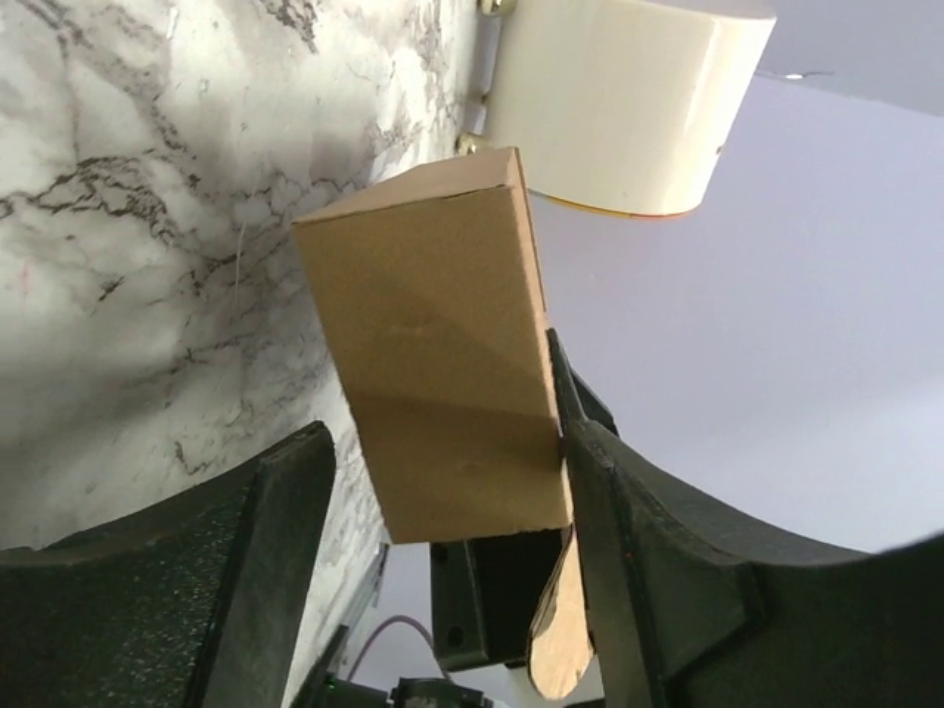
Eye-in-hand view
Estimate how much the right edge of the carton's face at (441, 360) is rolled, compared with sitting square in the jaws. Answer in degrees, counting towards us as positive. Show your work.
Normal (right, down, forward): (-0.06, 0.38, -0.92)
Line between the fingertips: (1.00, -0.01, 0.00)
Result: 3

